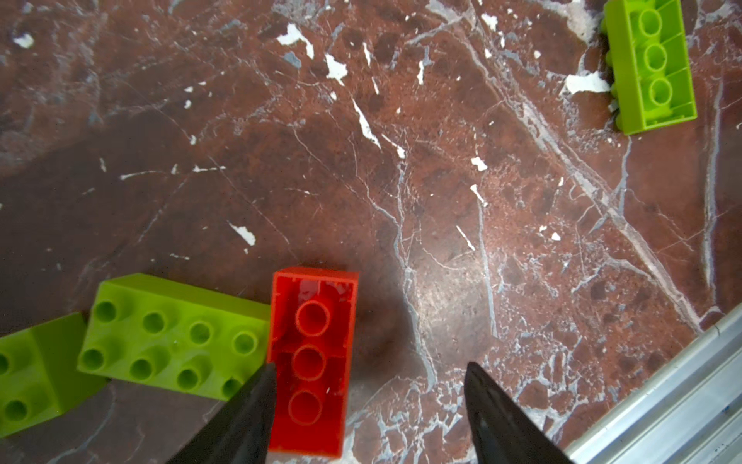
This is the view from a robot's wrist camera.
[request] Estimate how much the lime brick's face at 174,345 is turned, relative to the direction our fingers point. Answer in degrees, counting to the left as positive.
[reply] -6
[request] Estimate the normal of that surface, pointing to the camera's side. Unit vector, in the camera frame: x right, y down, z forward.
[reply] (0.12, -0.01, -0.99)
